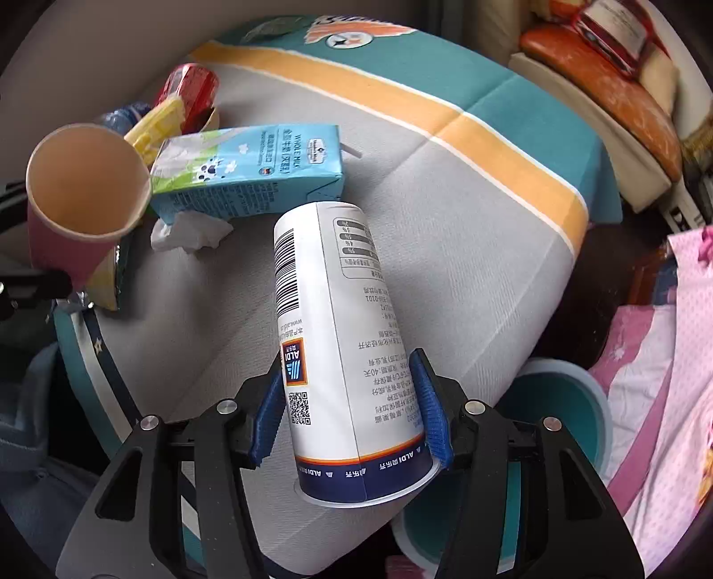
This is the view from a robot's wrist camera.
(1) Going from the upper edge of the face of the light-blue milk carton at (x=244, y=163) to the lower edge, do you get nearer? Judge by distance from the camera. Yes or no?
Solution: yes
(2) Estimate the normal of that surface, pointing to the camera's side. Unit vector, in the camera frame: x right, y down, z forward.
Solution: [0.19, -0.26, -0.95]
